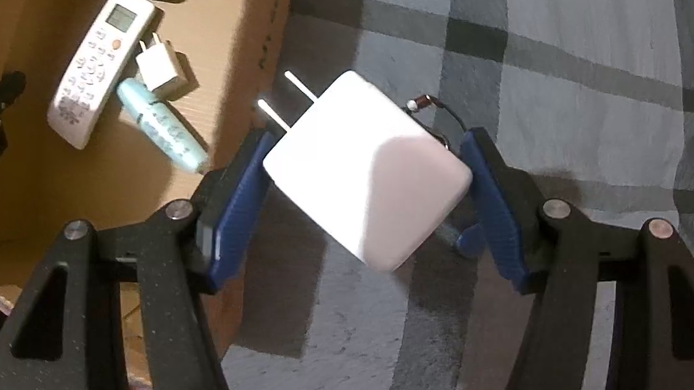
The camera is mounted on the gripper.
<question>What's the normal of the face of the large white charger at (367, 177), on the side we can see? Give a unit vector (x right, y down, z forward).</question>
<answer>[-0.09, 0.11, -0.99]</answer>
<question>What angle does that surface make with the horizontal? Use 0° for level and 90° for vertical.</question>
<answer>9 degrees</answer>
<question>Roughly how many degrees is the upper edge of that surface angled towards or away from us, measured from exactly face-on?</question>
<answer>towards us by 4 degrees</answer>
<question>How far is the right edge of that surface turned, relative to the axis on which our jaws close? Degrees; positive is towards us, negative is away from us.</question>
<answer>2</answer>
